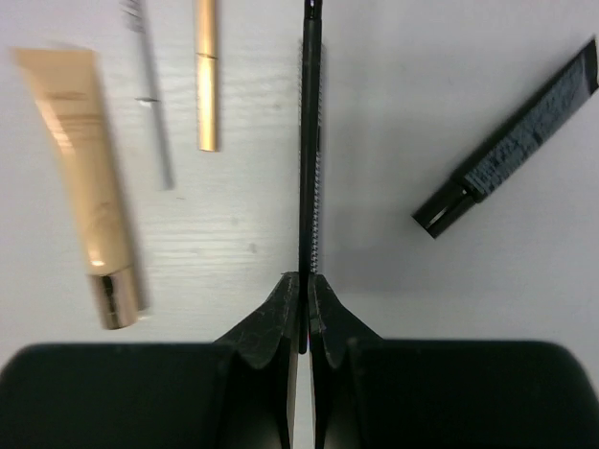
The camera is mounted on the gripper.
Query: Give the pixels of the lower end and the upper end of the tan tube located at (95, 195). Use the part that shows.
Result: (128, 325) and (58, 48)
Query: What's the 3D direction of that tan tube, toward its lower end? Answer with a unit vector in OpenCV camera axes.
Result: (0.13, 0.97, 0.22)
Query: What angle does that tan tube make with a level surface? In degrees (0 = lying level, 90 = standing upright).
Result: 0 deg
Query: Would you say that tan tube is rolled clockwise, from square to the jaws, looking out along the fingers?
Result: No
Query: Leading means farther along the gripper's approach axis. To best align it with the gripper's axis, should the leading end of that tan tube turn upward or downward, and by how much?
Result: Turn it down by 55 deg
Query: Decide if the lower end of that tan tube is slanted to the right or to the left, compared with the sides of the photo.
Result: Right
